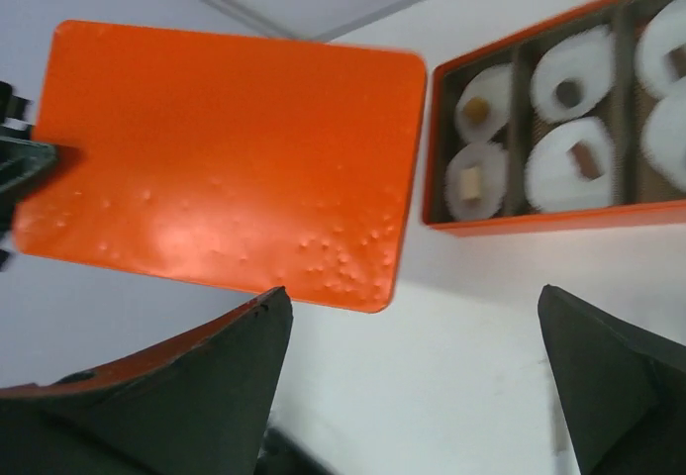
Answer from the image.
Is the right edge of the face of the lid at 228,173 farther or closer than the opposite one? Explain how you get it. Normal (right, down, forward): (-0.27, -0.10, -0.96)
Result: Closer.
